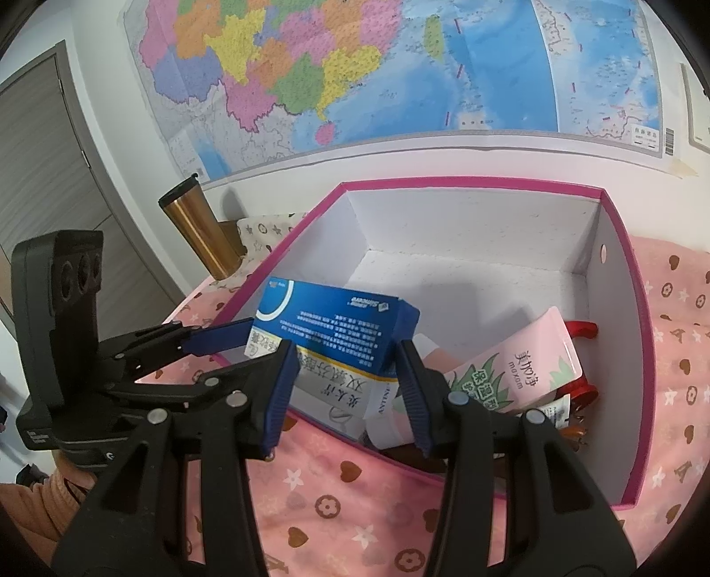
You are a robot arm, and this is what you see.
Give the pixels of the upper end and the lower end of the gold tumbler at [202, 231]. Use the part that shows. [174, 187] and [232, 274]
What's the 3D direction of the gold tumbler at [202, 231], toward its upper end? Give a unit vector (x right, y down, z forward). (-0.30, -0.69, -0.66)
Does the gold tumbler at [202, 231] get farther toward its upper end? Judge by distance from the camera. No.
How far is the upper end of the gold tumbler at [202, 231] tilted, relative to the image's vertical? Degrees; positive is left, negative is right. 34
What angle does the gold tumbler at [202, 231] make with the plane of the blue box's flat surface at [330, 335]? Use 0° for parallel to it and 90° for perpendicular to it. 66°.
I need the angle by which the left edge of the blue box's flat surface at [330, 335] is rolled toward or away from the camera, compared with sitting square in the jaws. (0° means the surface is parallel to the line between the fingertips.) 33° away.
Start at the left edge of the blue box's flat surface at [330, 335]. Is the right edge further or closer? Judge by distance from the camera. Closer.
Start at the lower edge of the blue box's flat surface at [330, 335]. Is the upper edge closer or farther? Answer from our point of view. Farther.
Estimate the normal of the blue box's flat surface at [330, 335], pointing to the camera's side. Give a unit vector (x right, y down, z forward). (-0.52, -0.35, -0.78)
